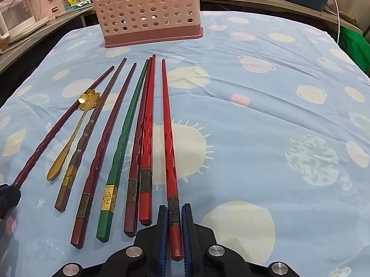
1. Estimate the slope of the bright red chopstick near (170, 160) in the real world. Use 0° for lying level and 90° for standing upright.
1°
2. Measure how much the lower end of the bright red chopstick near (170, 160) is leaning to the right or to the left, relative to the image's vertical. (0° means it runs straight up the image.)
right by 4°
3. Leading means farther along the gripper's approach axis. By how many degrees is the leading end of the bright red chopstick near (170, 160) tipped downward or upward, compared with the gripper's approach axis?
up by 38°
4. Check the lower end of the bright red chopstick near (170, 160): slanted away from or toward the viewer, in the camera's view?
toward
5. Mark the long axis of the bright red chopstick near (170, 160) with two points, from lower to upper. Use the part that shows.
(177, 260) and (163, 59)
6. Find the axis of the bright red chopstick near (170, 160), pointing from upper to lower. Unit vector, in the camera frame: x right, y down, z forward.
(0.10, 0.72, -0.68)
